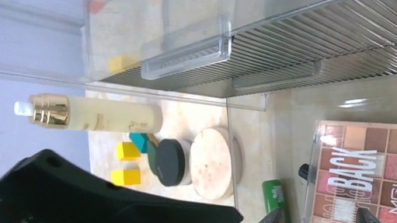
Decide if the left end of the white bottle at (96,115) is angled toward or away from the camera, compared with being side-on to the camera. toward the camera
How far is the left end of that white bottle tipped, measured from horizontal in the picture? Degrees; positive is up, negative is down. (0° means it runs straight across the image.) 5
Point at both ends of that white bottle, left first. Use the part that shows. (15,107) and (162,121)
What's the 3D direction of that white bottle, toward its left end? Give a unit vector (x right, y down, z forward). (-0.88, -0.09, -0.47)
